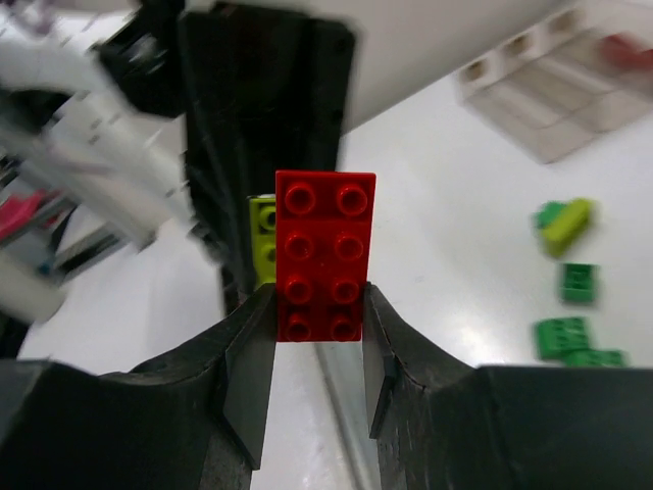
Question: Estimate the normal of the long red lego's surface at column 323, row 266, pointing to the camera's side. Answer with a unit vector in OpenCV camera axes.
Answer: x=0.03, y=0.29, z=-0.96

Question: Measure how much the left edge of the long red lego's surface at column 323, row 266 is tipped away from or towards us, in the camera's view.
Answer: 2 deg towards

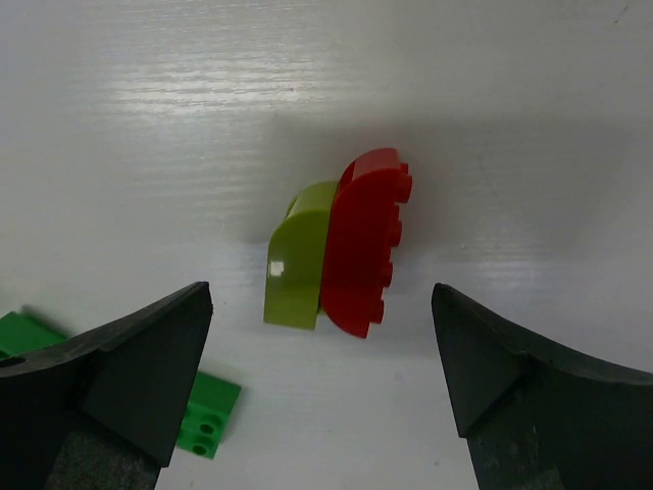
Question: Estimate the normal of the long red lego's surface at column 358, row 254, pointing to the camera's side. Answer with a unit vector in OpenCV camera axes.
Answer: x=-0.09, y=0.40, z=-0.91

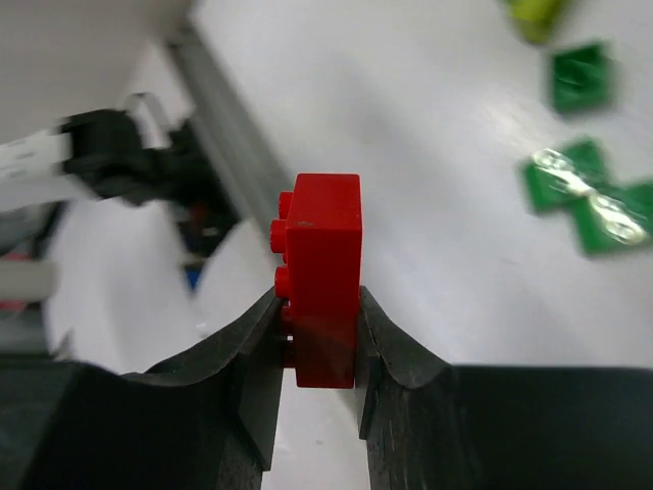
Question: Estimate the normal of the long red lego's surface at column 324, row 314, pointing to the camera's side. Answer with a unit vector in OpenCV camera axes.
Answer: x=-0.07, y=0.54, z=-0.84

